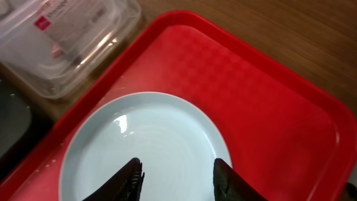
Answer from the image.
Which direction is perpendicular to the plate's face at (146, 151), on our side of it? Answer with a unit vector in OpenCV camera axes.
(-0.01, -0.26, -0.97)
